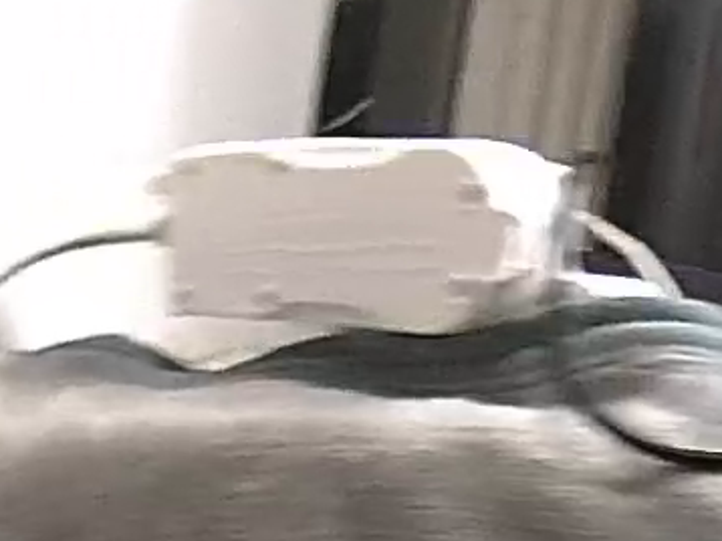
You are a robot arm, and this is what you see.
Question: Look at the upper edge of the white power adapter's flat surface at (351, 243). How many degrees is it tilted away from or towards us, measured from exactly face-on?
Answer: 5° towards us.

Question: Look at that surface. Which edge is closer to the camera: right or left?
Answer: The right edge.

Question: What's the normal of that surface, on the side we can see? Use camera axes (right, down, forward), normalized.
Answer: x=-0.64, y=0.09, z=-0.77

